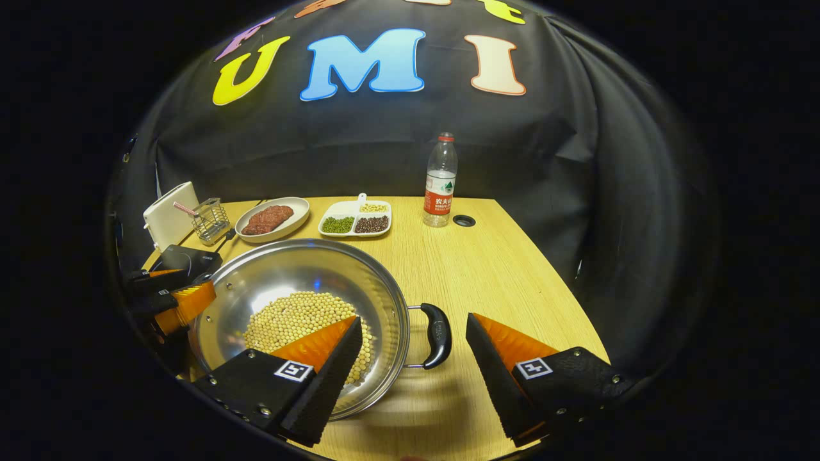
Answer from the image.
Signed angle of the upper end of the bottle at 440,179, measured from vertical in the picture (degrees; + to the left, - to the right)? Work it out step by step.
Ends: upper 446,132; lower 434,226
Result: -7
